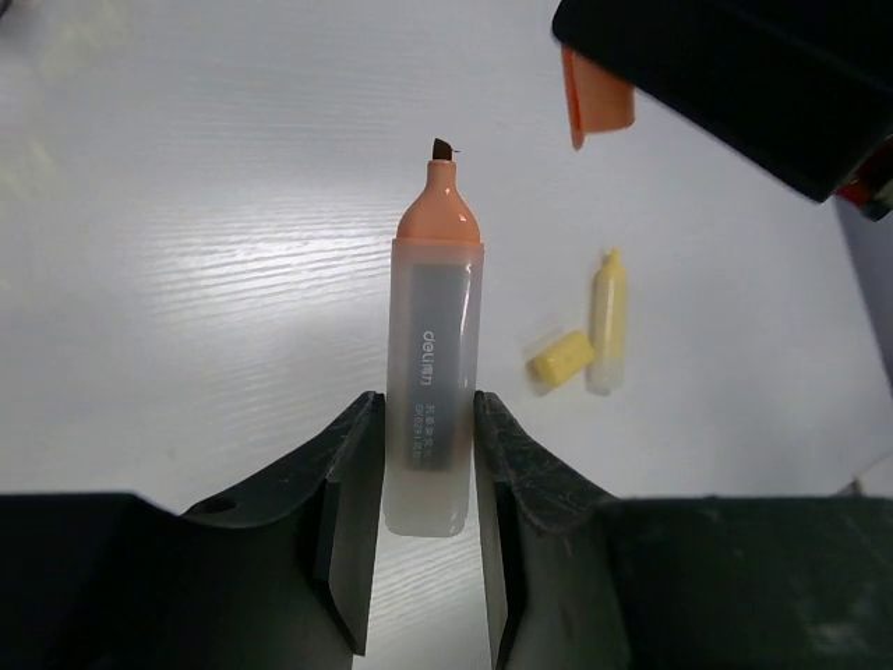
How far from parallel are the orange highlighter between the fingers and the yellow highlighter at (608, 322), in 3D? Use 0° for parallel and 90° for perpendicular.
22 degrees
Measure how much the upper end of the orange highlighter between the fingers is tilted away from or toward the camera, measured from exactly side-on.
6 degrees toward the camera
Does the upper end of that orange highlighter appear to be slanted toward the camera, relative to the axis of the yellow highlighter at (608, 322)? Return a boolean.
true
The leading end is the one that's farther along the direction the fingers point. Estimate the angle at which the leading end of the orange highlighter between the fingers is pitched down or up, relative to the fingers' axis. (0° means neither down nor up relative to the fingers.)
44 degrees up
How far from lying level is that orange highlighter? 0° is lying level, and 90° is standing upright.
17 degrees
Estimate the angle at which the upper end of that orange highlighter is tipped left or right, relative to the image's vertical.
3 degrees right
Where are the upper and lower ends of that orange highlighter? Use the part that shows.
(445, 140) and (424, 536)
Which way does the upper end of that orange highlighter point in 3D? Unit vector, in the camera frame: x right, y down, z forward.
(0.06, -1.00, -0.08)
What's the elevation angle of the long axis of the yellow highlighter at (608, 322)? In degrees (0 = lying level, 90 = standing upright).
1 degree
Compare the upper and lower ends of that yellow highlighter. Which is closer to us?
the lower end
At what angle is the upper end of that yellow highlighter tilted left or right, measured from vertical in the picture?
2 degrees right
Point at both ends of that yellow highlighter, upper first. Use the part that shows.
(611, 249) and (605, 394)
